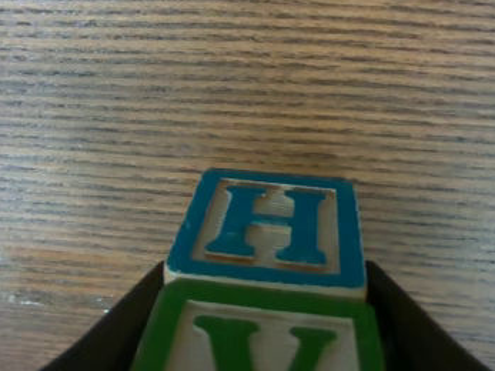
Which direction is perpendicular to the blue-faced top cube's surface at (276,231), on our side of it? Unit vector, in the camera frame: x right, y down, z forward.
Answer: x=0.01, y=-0.83, z=-0.55
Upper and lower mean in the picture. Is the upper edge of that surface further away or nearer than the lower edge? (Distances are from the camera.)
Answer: Further away
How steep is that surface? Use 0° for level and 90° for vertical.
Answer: 89°
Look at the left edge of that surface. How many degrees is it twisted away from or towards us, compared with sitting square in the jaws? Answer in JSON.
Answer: {"direction": "towards", "degrees": 1}
